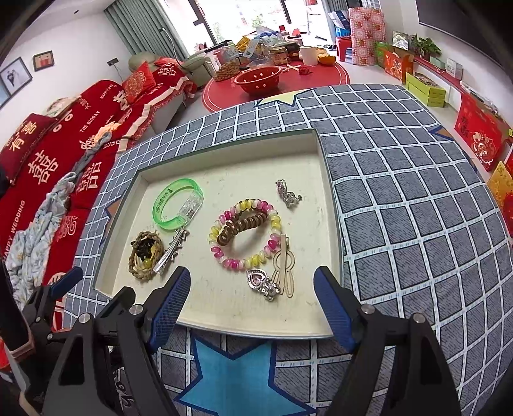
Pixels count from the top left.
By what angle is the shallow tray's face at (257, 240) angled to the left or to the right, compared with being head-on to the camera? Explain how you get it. Normal (right, down, forward): [-0.28, -0.54, -0.79]
Result: 18° left
